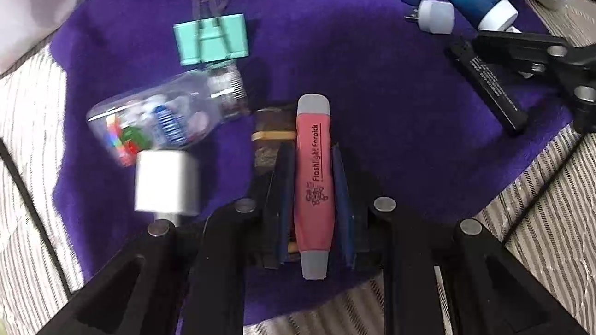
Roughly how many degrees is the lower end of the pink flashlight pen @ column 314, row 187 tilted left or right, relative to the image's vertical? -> 1° right
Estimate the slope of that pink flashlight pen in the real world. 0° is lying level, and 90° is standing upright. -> 3°
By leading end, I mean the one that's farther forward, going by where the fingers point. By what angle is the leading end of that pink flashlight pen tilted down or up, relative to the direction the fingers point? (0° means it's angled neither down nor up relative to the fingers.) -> 43° up
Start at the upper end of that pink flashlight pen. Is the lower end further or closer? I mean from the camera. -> Closer
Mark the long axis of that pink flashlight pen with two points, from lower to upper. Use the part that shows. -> column 315, row 279 and column 313, row 94
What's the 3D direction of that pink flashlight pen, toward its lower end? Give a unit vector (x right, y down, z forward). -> (-0.01, 0.97, -0.23)
